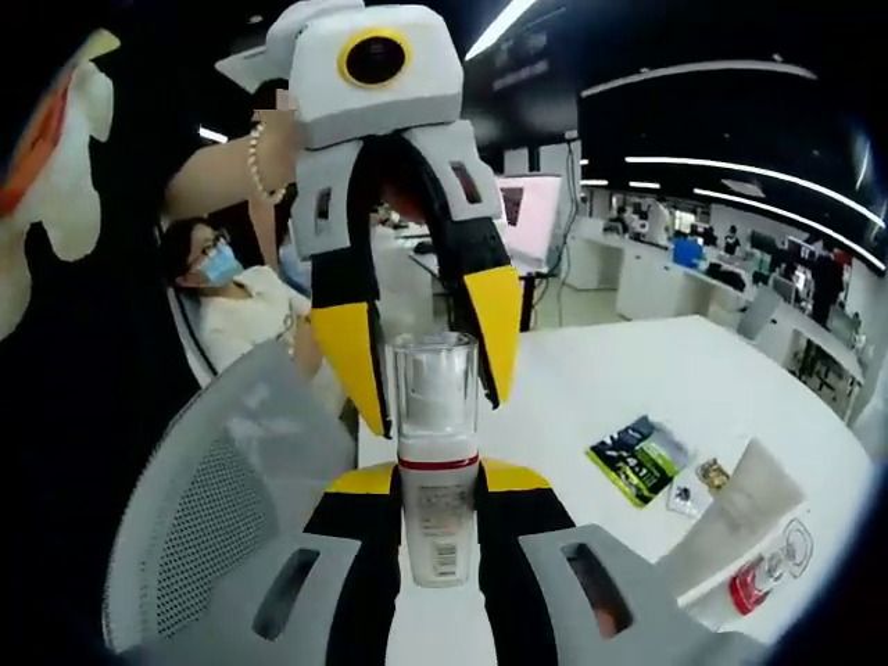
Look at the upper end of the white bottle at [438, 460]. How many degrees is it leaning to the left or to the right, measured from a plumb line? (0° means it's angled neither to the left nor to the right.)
right by 1 degree

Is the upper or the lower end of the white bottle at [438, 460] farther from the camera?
lower

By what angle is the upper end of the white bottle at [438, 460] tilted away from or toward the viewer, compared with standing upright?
away by 19 degrees

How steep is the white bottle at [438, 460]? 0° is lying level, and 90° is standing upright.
71 degrees

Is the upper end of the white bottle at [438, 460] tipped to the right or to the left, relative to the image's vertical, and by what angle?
0 degrees

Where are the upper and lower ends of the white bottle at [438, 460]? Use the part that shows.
[437, 332] and [439, 586]

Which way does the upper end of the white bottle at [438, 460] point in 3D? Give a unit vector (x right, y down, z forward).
[0.00, -1.00, -0.10]

